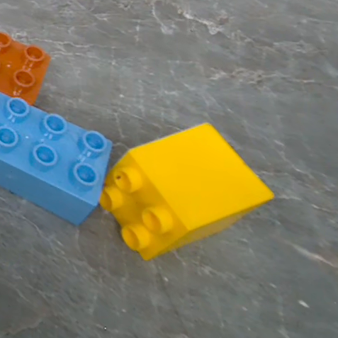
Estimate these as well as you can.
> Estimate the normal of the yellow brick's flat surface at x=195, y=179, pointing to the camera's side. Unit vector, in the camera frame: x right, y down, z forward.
(0.46, -0.49, -0.74)
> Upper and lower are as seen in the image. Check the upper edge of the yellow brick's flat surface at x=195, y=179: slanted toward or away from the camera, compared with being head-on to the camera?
Away from the camera.
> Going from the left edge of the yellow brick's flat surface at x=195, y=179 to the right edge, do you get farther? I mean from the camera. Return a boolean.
True
